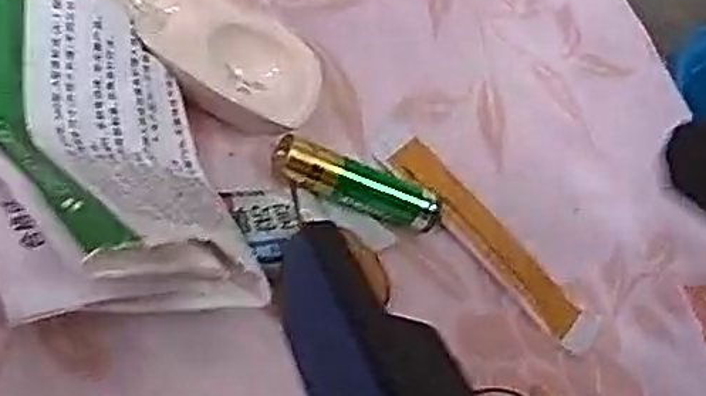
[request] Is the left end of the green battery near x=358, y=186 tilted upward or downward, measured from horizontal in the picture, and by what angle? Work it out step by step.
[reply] Ends: left x=274, y=154; right x=441, y=218
Result: 21 deg up
